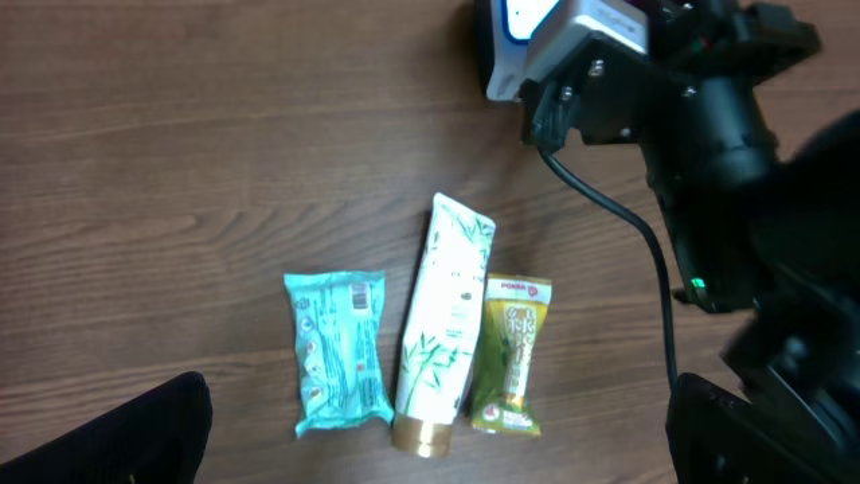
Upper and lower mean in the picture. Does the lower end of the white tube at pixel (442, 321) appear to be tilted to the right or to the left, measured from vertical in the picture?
Left

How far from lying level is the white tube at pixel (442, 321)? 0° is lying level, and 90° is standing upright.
3 degrees

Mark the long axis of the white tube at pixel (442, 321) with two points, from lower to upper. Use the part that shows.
(419, 455) and (462, 197)

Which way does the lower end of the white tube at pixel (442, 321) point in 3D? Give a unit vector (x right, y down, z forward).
(-0.17, 0.95, -0.27)

